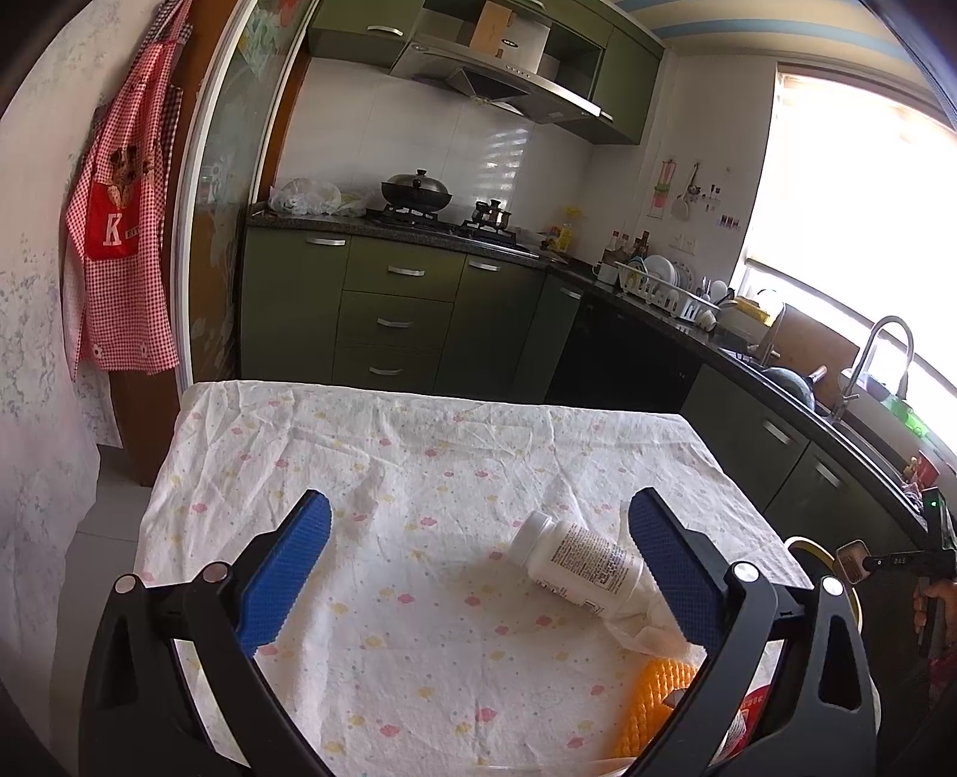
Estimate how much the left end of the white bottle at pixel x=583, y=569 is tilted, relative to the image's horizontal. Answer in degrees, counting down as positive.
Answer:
-31
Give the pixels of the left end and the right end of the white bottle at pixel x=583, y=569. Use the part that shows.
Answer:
x=519, y=529 and x=648, y=605
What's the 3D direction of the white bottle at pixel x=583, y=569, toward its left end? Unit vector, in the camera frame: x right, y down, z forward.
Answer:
[-0.79, -0.43, 0.43]
